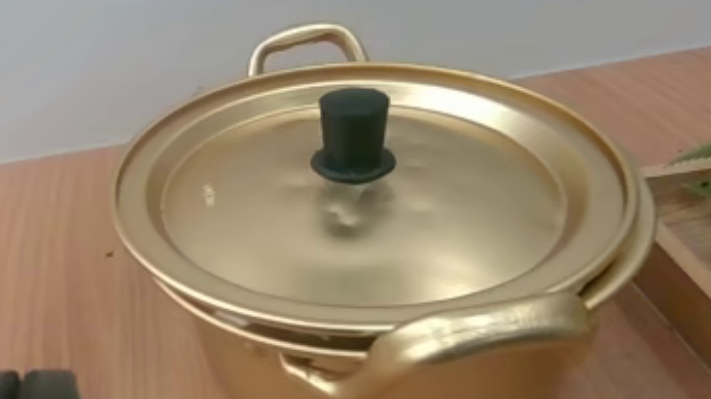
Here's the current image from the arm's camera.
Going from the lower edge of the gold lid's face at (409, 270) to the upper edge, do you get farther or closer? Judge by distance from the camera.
Farther
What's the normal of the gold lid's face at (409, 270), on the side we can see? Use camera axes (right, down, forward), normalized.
(0.00, -0.84, -0.54)
